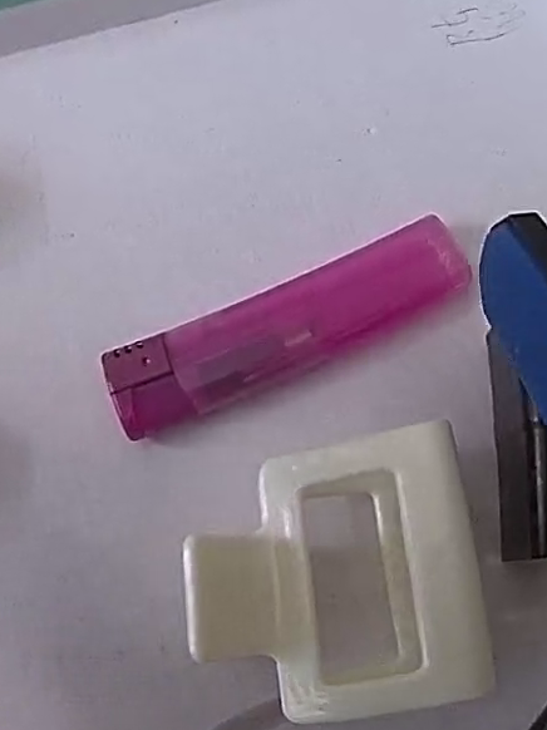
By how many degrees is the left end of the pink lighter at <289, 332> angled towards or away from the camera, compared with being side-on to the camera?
Towards by 10°.
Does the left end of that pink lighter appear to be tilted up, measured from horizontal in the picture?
No.
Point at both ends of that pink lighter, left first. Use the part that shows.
<112, 407> and <459, 243>
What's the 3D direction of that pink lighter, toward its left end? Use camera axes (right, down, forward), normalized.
(-0.90, 0.42, -0.13)
